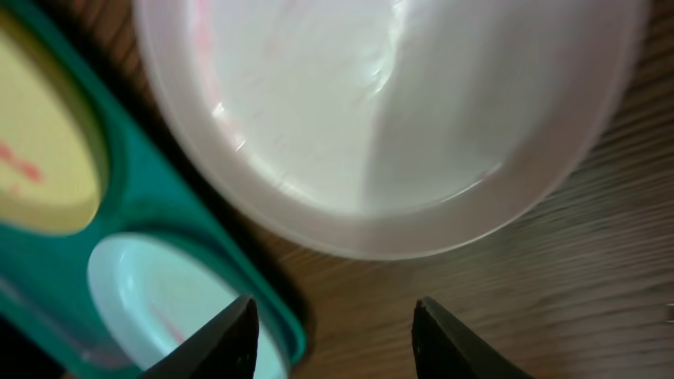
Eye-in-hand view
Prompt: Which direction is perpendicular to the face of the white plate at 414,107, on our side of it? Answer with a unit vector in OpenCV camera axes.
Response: [-0.27, 0.49, -0.83]

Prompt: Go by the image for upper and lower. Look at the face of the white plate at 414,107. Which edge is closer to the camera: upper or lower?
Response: Upper.

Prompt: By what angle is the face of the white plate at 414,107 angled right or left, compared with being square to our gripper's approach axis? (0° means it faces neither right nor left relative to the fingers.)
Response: Left by 16°.

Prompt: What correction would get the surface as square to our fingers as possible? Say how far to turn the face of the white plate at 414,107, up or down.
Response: Turn it up by 6°.

